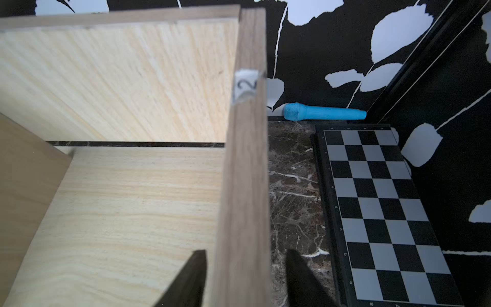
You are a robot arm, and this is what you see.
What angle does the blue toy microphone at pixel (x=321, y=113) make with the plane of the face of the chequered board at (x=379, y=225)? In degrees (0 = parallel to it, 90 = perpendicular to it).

7°

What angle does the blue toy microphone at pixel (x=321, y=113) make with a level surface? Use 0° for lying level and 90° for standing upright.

7°

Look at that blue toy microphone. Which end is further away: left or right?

the right end

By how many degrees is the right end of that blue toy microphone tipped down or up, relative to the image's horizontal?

down by 2°

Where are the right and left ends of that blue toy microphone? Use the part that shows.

(x=366, y=115) and (x=283, y=112)

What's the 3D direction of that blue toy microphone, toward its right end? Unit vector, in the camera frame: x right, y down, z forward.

x=1.00, y=0.02, z=0.08

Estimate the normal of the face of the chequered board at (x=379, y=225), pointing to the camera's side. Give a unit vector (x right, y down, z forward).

x=-0.05, y=-0.49, z=-0.87

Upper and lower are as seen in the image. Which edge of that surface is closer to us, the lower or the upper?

the lower edge

